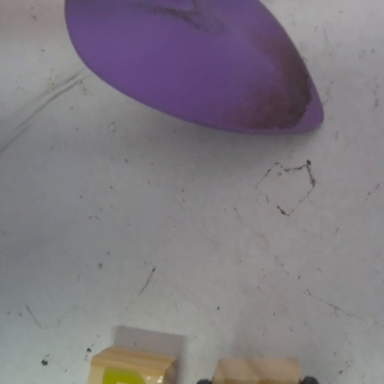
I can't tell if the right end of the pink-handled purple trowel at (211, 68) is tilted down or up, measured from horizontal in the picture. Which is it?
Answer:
Down.
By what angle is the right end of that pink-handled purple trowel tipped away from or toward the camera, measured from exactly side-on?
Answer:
2° away from the camera.
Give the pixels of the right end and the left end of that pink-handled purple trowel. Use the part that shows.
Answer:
(329, 97) and (67, 33)
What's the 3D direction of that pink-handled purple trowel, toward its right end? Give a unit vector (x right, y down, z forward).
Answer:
x=0.99, y=0.11, z=0.01
